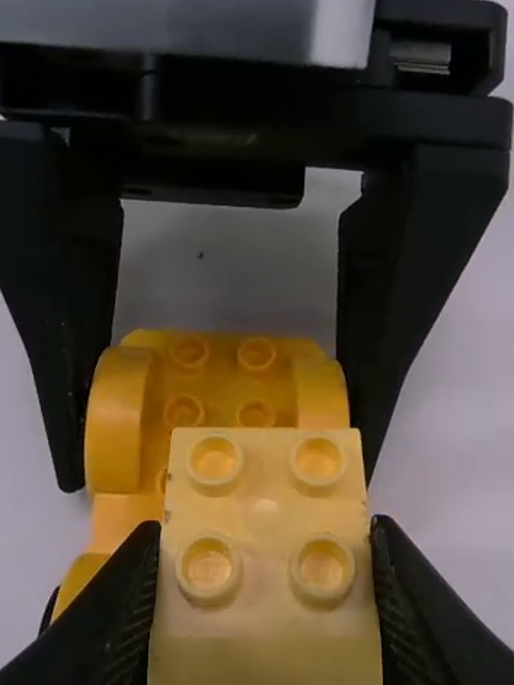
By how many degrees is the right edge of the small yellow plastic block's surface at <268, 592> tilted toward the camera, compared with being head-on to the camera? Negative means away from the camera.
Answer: -2
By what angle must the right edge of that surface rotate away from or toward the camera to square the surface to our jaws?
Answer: turn it toward the camera by 2 deg
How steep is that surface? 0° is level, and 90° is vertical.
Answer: 6 deg
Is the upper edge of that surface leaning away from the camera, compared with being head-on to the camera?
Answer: yes
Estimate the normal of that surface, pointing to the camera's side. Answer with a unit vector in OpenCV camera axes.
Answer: [0.02, -0.59, -0.80]
